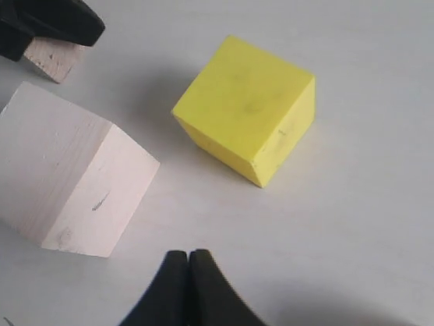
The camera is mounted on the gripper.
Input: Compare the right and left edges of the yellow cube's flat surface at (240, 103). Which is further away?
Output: Left.
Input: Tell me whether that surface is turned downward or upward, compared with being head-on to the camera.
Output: Up.
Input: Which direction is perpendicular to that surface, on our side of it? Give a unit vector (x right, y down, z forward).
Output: [-0.23, -0.29, -0.93]
